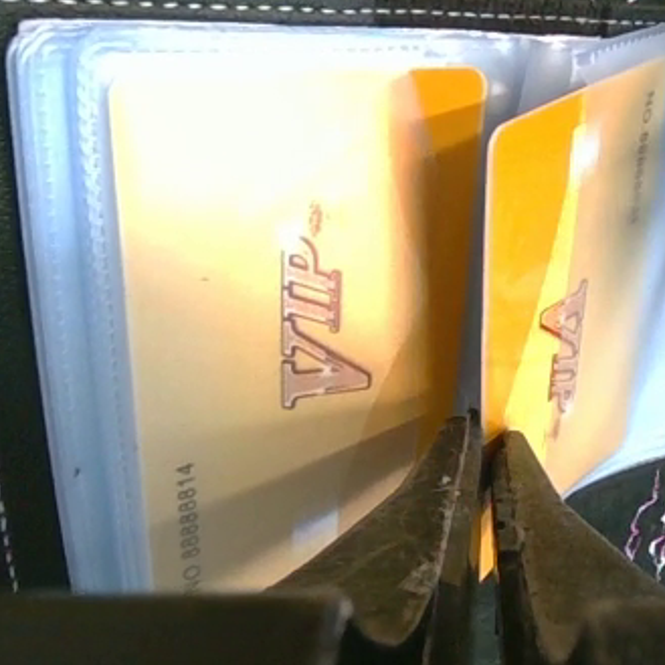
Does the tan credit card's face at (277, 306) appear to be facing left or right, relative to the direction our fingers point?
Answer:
right
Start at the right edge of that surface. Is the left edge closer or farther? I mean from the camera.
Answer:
closer
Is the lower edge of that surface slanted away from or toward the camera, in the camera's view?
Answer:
away
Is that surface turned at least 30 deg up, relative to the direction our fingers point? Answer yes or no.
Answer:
no
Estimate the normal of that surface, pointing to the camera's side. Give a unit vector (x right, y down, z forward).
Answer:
(0.43, 0.40, -0.81)
